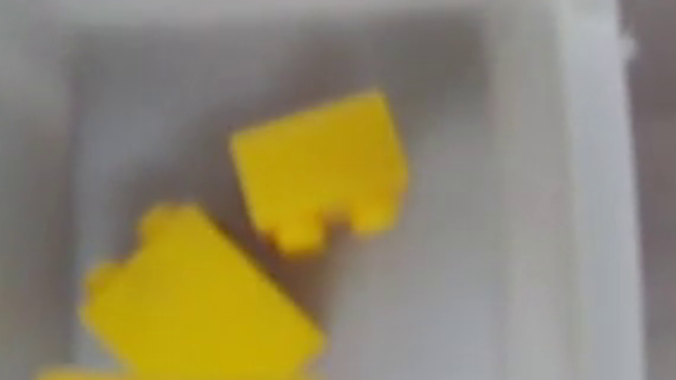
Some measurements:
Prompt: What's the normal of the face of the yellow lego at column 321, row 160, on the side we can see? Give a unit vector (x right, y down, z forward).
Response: x=0.02, y=-0.15, z=-0.99

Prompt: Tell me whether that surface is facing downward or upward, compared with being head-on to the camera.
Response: Up.

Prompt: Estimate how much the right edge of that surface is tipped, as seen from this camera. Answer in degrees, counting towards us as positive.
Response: 0

